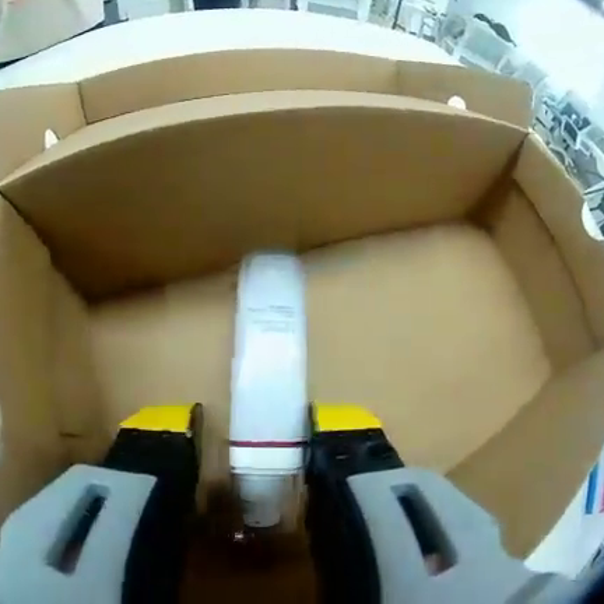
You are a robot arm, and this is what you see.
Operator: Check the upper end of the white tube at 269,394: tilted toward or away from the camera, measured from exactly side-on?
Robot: Away
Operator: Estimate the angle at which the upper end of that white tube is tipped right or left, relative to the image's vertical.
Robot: Right by 2°
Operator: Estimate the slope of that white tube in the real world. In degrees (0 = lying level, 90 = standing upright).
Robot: 3°
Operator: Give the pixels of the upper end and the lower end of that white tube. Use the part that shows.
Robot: 271,253 and 263,531
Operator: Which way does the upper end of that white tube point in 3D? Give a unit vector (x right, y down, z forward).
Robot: [-0.04, -0.89, 0.46]
